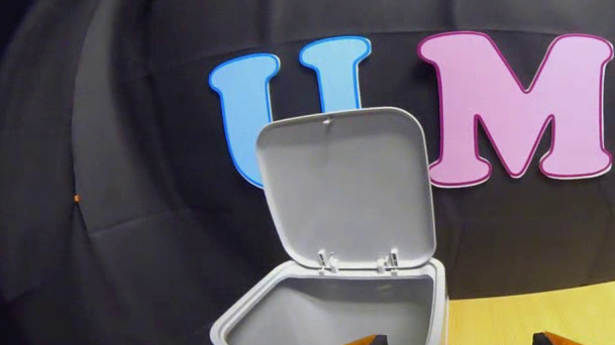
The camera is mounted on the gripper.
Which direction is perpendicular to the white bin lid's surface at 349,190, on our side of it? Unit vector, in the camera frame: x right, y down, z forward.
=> x=-0.39, y=0.31, z=-0.87
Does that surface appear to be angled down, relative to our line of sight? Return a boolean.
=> True
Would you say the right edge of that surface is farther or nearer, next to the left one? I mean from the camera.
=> Nearer
